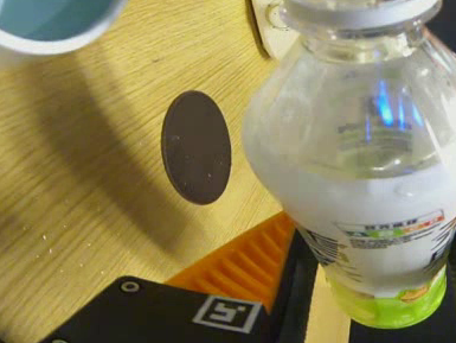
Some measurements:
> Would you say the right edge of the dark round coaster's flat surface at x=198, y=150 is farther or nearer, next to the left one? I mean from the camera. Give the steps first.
Normal (right, down, forward): [0.84, -0.01, -0.54]
Result: Farther.
